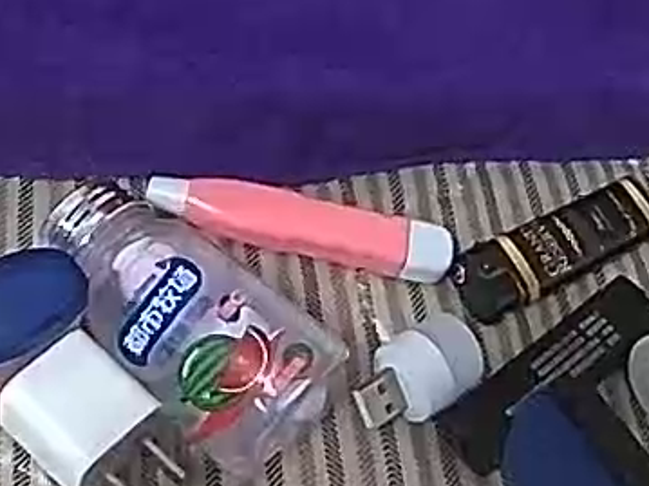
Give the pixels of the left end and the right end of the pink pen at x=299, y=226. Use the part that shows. x=146, y=190 and x=453, y=261
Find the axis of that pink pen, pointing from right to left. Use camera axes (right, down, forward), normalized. [-0.97, -0.22, -0.12]
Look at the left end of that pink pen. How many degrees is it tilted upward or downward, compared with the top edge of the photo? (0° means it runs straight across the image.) up by 13 degrees
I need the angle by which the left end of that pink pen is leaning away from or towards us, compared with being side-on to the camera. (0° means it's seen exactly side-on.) towards by 6 degrees
